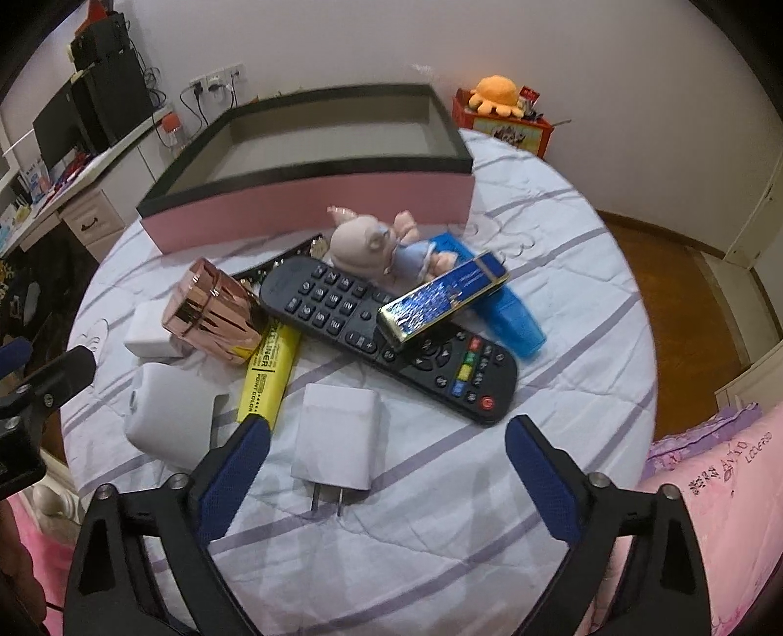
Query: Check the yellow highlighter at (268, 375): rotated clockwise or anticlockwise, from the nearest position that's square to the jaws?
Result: Clockwise
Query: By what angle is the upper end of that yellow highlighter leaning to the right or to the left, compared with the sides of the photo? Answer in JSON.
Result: {"direction": "right", "degrees": 18}
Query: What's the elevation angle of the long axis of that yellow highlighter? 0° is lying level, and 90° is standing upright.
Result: 0°
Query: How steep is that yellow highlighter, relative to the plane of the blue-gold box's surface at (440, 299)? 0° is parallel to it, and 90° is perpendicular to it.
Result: 4°
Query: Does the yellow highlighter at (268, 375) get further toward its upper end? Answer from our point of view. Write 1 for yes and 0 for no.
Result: 1
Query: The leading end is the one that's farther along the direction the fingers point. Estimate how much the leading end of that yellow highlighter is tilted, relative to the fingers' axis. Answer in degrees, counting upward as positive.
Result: 46
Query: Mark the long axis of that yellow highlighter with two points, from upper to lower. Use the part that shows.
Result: (286, 324) and (253, 426)
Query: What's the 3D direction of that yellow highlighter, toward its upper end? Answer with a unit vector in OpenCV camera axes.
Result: (0.15, -0.83, 0.53)
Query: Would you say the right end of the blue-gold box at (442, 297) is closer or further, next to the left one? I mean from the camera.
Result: Further
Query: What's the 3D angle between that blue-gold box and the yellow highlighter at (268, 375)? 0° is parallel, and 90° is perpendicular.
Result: 45°
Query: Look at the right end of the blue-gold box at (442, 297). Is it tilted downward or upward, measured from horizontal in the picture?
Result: Up
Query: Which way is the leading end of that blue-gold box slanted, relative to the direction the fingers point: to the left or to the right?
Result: Right
